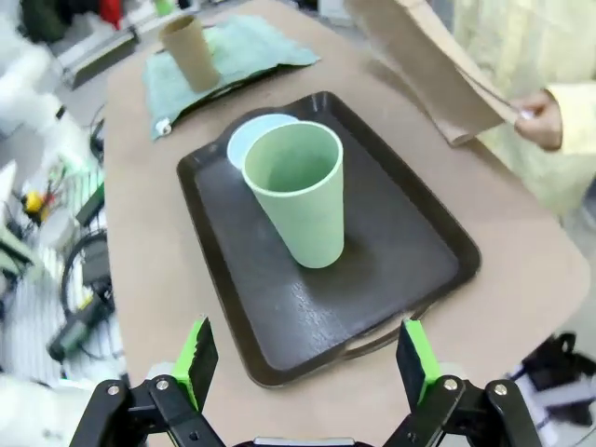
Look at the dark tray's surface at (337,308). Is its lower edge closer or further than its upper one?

closer

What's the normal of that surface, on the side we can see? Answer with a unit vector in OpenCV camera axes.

(-0.19, -0.52, -0.83)

